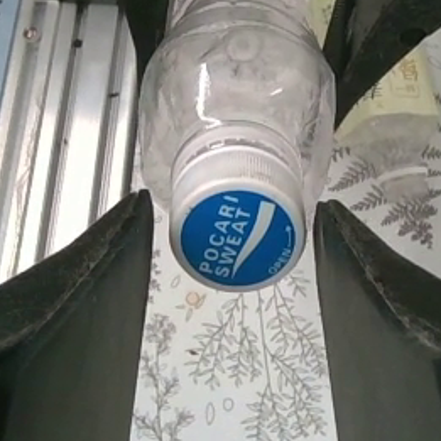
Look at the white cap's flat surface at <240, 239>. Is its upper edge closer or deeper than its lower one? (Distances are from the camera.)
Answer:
closer
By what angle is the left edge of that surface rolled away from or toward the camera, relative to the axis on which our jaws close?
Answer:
2 degrees toward
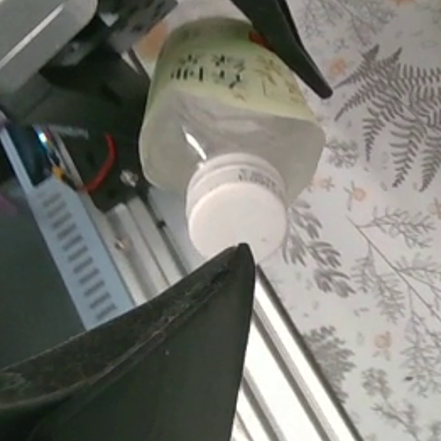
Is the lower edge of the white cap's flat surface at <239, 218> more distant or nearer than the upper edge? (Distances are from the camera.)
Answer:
more distant
